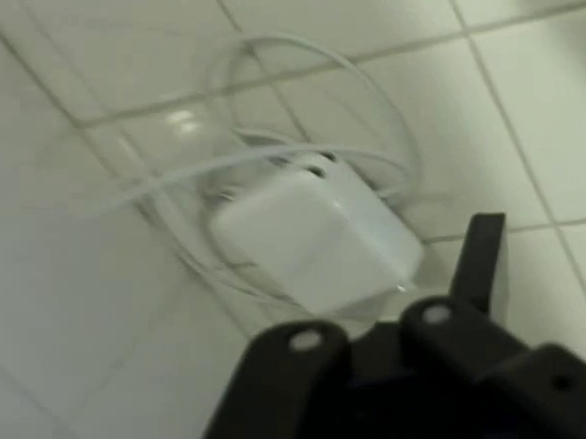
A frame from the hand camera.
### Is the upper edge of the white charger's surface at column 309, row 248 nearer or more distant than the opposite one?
nearer

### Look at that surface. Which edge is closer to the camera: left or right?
right

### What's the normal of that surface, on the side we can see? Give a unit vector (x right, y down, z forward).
(-0.50, 0.60, -0.63)

